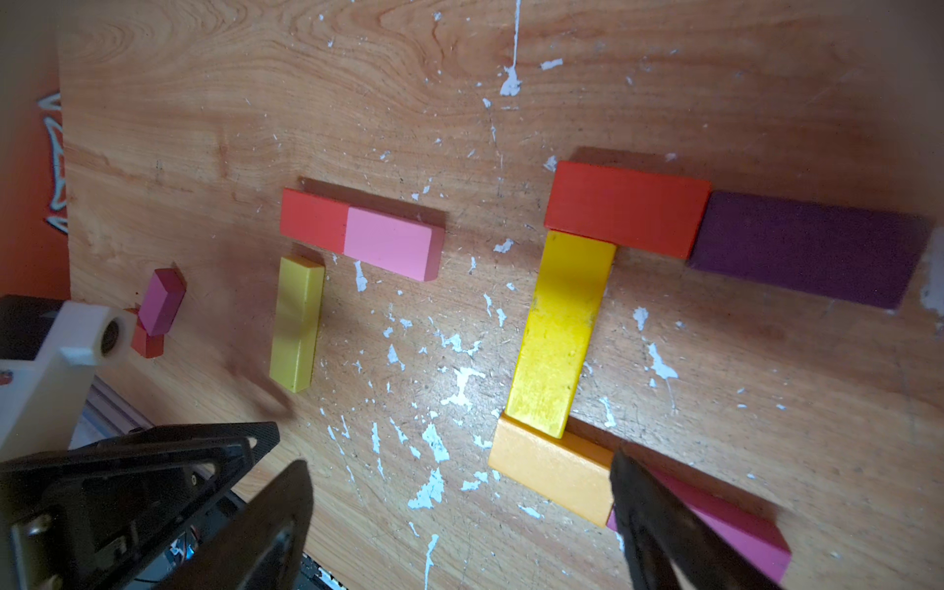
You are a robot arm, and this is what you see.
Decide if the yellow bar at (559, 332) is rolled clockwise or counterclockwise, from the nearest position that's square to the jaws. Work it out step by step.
Ends: upper (582, 237); lower (535, 429)
Axis, lower to upper (right, down, forward): x=0.20, y=-0.96, z=-0.21
Fingers: x=-0.02, y=-0.46, z=0.89
Result: Clockwise
